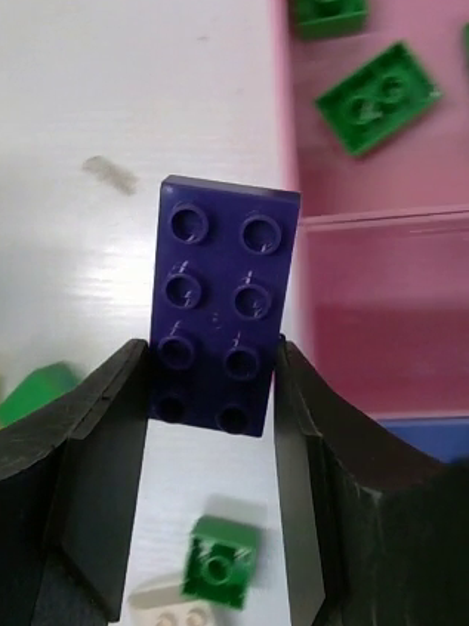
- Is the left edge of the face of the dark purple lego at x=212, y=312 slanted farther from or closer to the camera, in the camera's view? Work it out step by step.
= Normal (right, down, forward): [-0.12, 0.37, -0.92]
Result: farther
